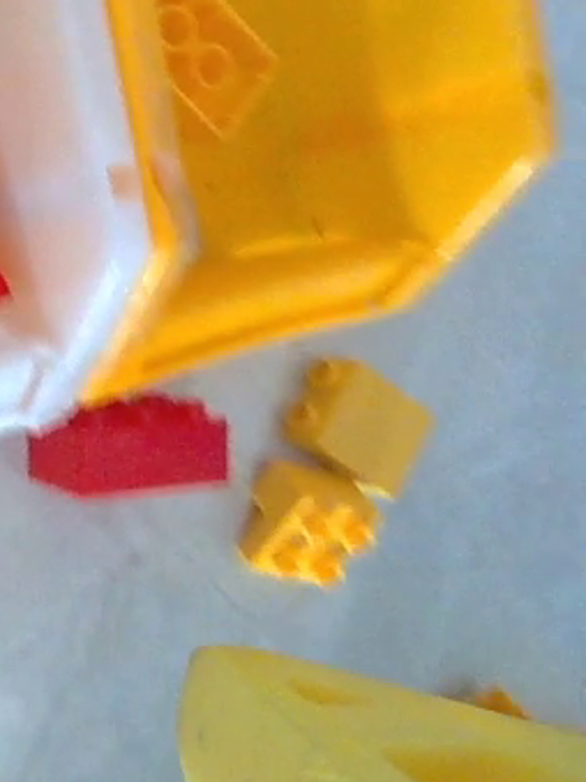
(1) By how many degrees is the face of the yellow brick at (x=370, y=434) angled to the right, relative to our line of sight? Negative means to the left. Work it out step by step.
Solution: Normal (right, down, forward): (0.67, 0.06, -0.74)
Result: 46
